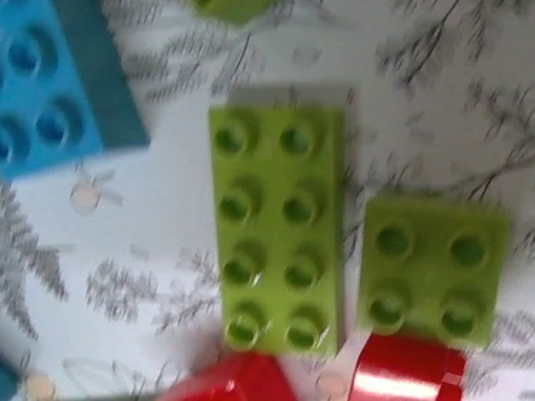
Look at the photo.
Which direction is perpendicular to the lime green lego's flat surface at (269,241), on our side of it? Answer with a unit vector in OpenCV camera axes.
(-0.36, 0.15, -0.92)

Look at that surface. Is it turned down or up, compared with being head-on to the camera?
down

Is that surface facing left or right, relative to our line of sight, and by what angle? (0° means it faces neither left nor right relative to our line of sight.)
left by 22 degrees

